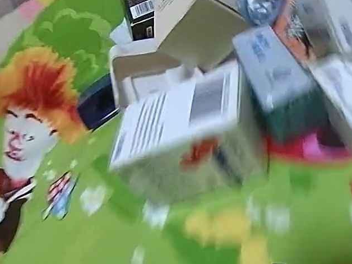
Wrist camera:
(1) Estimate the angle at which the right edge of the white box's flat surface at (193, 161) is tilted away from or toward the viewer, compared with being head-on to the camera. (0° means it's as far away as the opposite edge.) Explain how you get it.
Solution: Normal (right, down, forward): [-0.11, 0.70, -0.70]
Result: 5° toward the viewer
